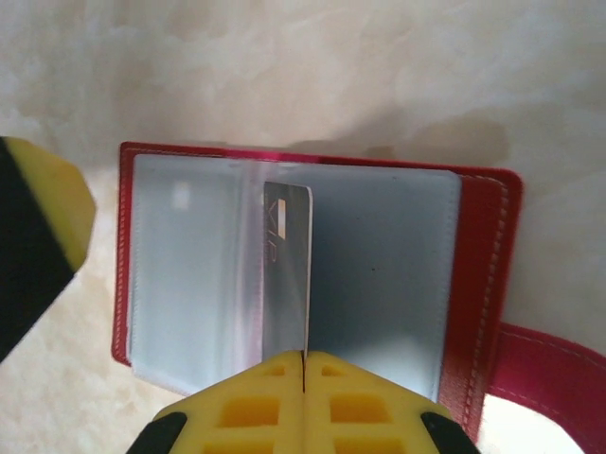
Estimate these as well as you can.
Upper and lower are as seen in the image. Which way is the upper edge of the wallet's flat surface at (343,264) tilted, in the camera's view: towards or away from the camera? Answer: towards the camera
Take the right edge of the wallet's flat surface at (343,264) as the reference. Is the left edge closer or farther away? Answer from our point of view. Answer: farther away
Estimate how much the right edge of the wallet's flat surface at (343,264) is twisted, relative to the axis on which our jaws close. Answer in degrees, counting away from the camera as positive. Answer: -29
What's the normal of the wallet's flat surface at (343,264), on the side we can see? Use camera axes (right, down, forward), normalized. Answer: x=-0.48, y=0.10, z=-0.87
